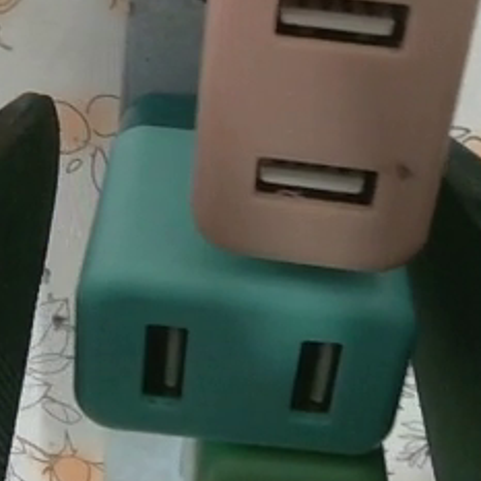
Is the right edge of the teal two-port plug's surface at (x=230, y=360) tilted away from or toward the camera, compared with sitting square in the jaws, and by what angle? Toward the camera by 3 deg
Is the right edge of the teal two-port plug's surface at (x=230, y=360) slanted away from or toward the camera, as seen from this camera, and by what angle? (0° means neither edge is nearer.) Toward the camera by 3 deg
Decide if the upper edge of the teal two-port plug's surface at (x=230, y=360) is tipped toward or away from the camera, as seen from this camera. Toward the camera
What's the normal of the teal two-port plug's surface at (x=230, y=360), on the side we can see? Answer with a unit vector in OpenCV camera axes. (-0.03, 0.60, -0.80)
